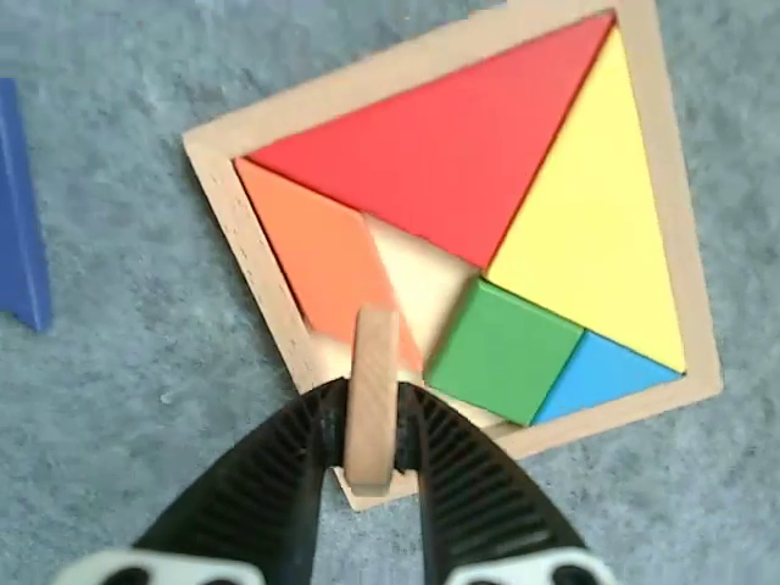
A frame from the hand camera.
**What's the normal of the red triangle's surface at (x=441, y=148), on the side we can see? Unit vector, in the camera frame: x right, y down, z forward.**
[0.01, 0.31, -0.95]

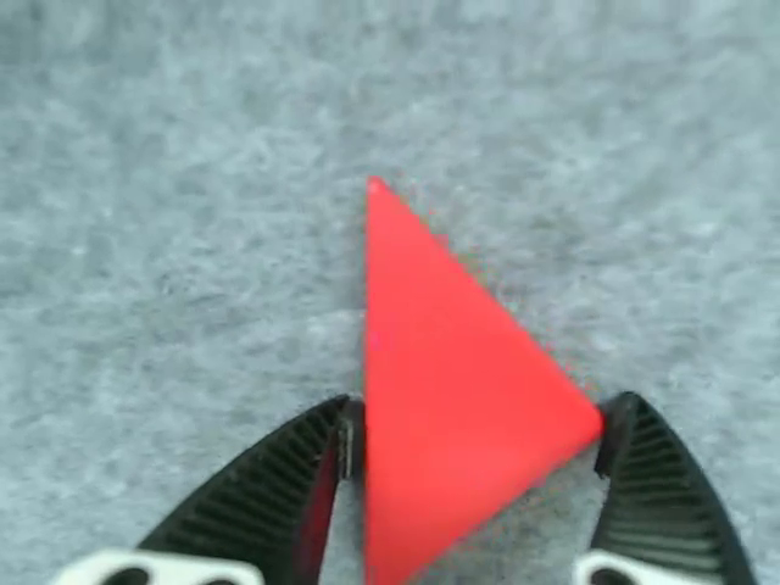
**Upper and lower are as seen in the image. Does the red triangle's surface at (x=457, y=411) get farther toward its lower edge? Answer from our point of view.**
yes

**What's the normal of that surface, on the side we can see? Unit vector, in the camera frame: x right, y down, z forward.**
[-0.04, 0.21, -0.98]

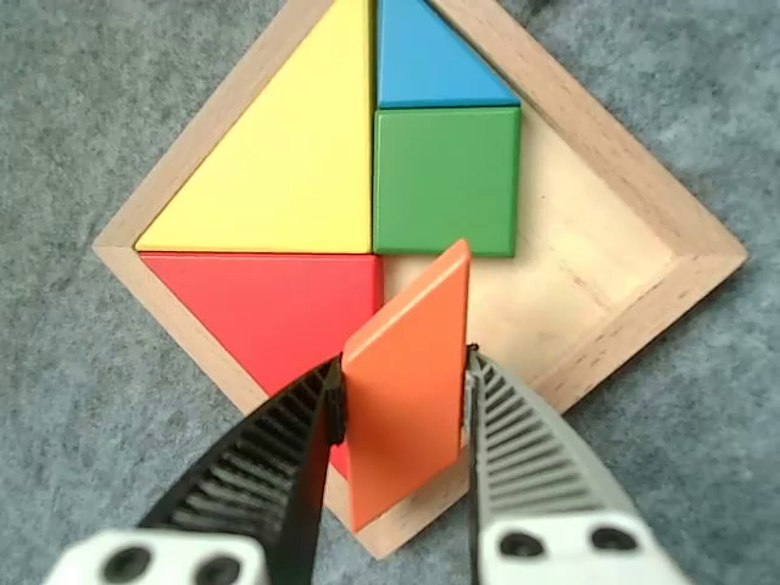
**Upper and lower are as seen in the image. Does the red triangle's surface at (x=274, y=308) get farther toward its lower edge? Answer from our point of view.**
yes

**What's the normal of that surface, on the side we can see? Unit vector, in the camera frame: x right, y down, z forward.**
[-0.20, 0.13, -0.97]

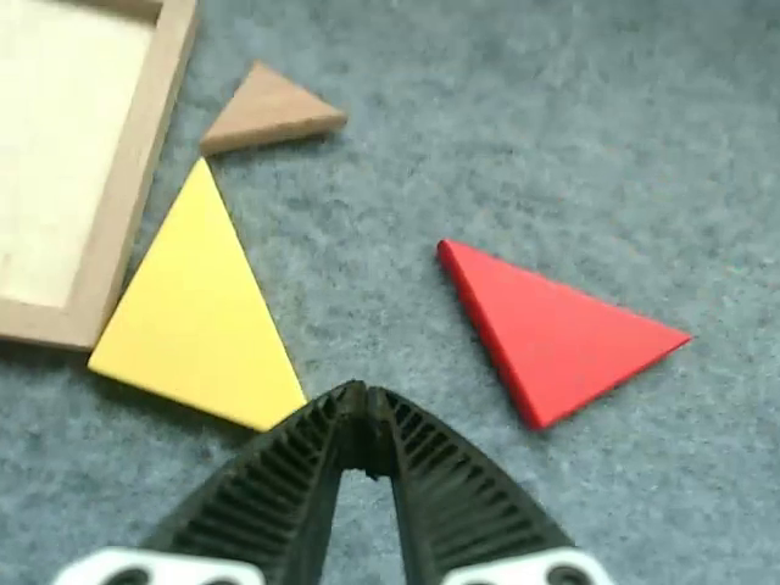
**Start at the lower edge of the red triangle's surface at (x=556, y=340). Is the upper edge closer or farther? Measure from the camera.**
farther

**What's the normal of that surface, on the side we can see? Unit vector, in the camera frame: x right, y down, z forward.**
[0.21, -0.28, -0.94]

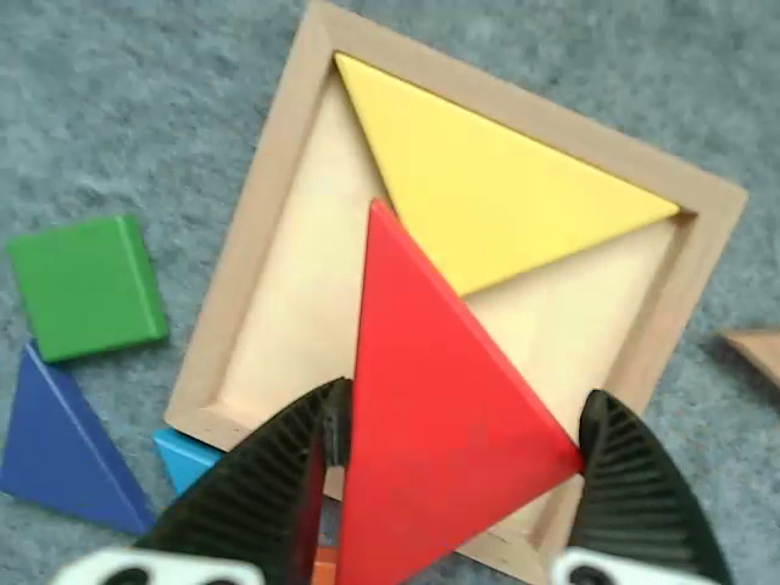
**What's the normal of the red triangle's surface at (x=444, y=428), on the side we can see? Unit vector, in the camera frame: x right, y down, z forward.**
[-0.16, 0.28, -0.95]

